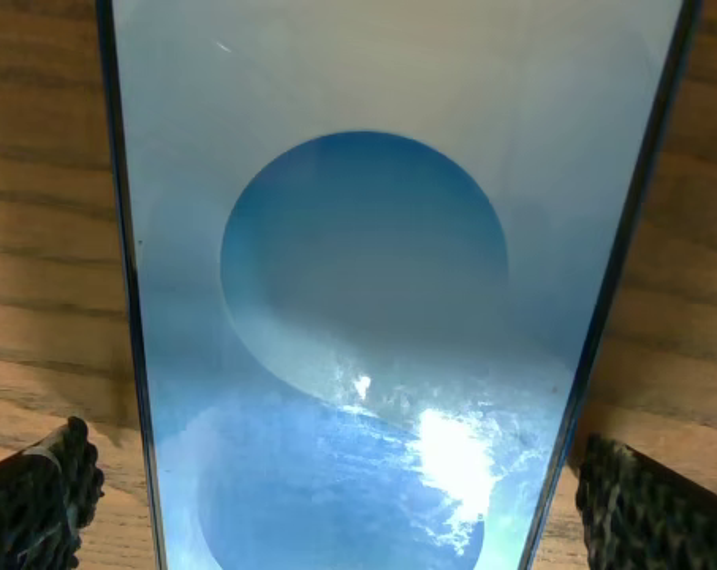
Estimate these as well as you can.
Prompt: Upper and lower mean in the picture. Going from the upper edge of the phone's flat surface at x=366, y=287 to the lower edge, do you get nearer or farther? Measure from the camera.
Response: farther

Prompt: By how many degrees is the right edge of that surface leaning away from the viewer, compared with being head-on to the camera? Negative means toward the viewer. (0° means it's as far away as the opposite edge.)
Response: 1

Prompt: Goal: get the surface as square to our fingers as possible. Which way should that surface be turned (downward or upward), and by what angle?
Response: turn it down by 2 degrees

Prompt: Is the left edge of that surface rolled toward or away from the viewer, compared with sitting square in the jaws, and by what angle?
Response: away by 1 degree

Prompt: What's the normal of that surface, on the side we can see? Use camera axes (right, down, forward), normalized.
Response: [0.00, 0.41, -0.91]

